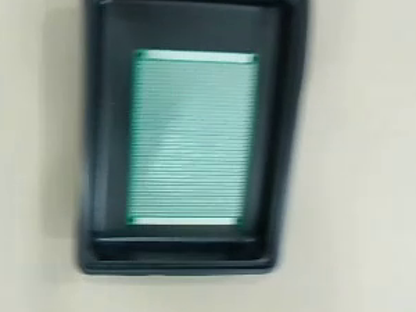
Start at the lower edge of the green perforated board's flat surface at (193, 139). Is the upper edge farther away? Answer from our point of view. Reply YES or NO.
NO
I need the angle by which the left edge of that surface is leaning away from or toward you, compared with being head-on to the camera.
Toward me by 8 deg.
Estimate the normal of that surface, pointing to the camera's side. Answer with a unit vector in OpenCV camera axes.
[0.17, 0.27, -0.95]
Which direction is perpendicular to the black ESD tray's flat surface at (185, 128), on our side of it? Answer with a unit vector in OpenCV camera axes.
[0.18, 0.28, -0.94]
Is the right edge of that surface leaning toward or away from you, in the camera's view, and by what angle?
Away from me by 8 deg.
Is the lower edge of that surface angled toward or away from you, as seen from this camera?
Away from me.
